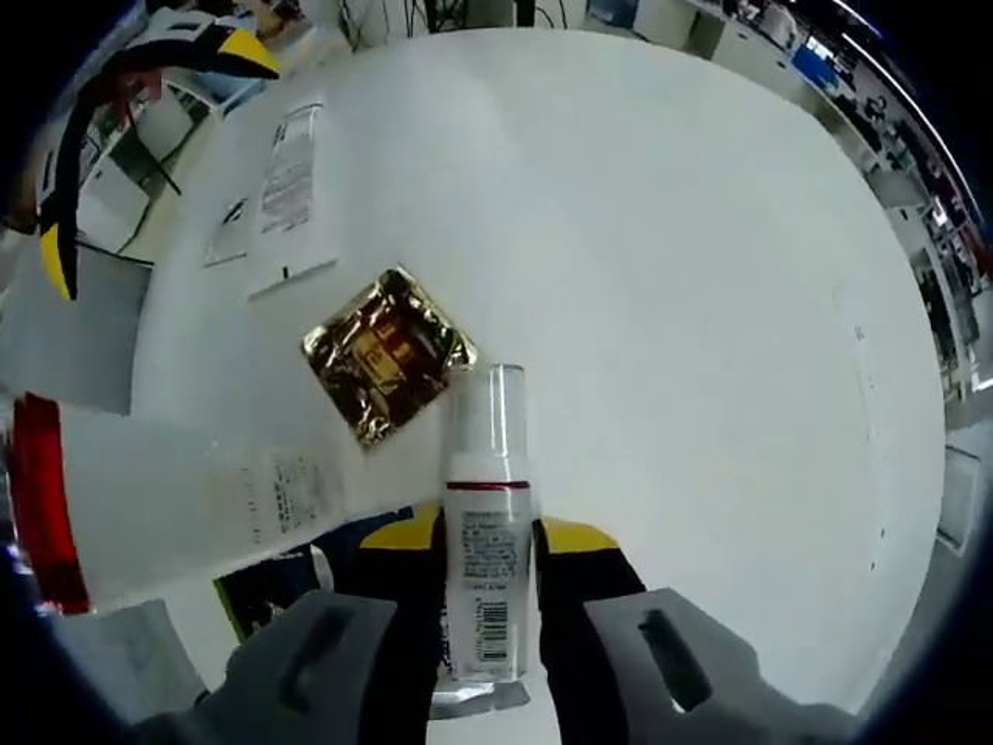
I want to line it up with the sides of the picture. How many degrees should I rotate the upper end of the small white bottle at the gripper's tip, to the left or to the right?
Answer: 0 degrees
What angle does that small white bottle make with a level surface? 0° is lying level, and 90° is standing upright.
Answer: 7 degrees
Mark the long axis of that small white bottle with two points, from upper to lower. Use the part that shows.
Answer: <488, 365> and <486, 680>
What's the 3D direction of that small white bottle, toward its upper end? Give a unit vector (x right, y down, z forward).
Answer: [0.00, -0.93, 0.36]
